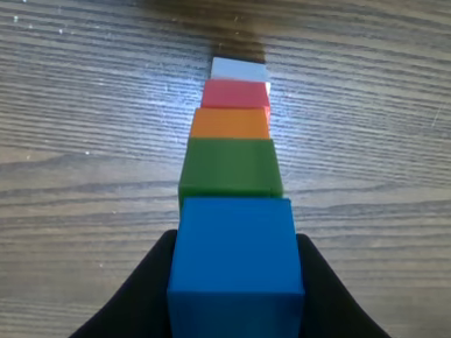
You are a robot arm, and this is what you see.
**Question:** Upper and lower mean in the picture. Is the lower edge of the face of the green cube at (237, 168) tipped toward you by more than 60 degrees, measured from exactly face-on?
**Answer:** Nope

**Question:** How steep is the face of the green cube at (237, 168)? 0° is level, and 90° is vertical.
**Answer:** 83 degrees

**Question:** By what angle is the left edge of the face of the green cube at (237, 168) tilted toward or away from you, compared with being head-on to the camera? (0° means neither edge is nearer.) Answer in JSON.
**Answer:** {"direction": "away", "degrees": 2}

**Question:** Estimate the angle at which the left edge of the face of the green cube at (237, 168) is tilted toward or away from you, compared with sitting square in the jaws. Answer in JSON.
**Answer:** {"direction": "away", "degrees": 3}

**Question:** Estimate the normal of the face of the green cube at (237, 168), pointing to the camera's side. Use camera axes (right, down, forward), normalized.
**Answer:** x=-0.04, y=-0.78, z=-0.63

